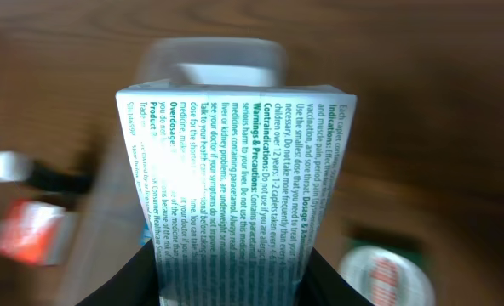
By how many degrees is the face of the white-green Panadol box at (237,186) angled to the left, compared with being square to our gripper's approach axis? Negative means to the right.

3

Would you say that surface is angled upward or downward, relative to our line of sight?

down

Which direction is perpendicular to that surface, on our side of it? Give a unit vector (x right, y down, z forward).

[0.02, 0.29, -0.96]

